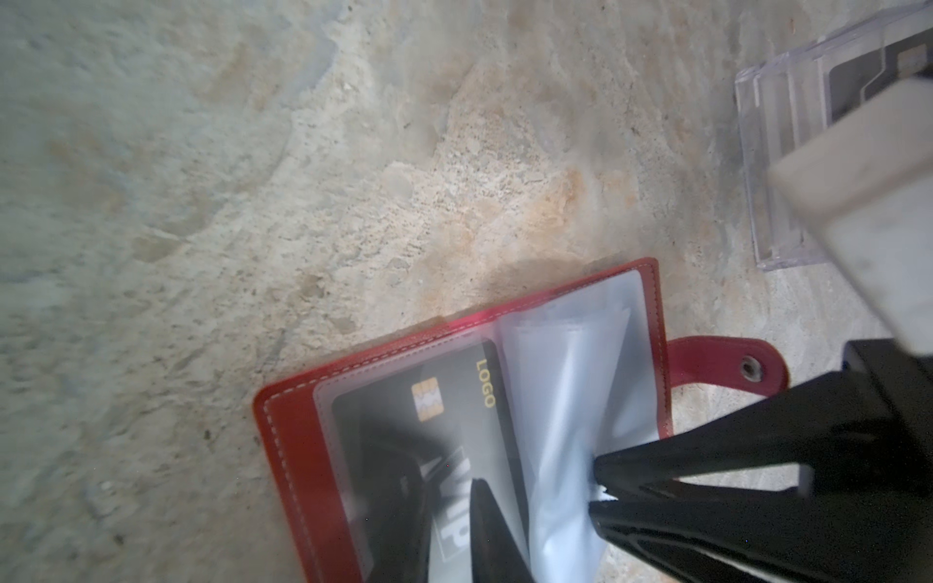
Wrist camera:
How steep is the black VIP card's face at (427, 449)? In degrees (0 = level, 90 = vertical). 1 degree.
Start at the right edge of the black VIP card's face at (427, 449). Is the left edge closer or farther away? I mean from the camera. Closer.
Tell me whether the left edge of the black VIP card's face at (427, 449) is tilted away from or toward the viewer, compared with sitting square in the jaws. Toward.
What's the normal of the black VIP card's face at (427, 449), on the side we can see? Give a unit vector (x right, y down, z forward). x=0.47, y=-0.01, z=-0.88
